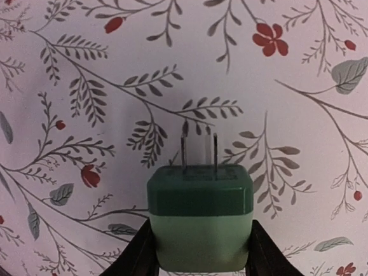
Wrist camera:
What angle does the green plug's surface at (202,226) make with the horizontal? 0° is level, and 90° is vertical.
2 deg
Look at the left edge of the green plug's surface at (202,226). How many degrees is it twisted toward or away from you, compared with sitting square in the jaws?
1 deg toward me
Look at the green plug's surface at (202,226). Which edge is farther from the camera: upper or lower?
the lower edge
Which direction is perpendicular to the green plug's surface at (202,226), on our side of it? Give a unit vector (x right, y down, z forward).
[-0.07, 0.16, -0.98]
